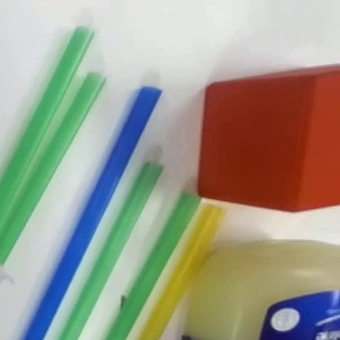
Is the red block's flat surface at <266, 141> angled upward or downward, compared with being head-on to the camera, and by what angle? 7 degrees downward
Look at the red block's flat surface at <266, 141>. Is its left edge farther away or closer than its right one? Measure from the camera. farther away
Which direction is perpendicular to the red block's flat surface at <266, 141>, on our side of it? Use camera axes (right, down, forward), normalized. (-0.79, 0.11, -0.61)
